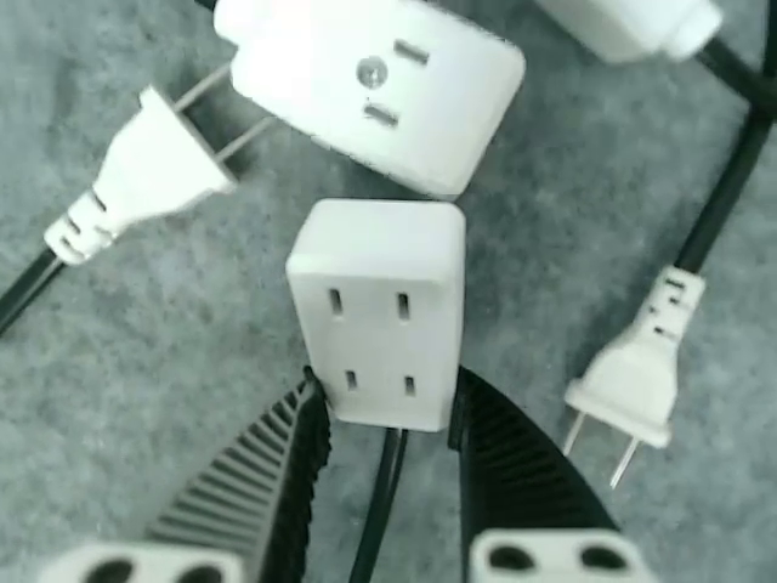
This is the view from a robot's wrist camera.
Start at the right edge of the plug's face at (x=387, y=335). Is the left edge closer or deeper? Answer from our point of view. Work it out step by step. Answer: Normal (right, down, forward): x=-0.16, y=0.64, z=-0.75
Result: Deeper.
